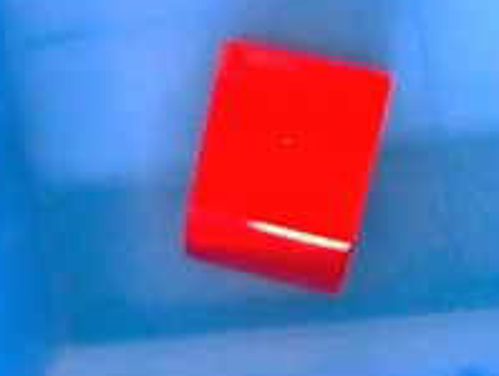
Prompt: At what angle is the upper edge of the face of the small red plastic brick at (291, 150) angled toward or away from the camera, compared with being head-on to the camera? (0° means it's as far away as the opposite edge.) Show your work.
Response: Normal (right, down, forward): [-0.11, 0.20, -0.97]
Result: Toward the camera by 10°

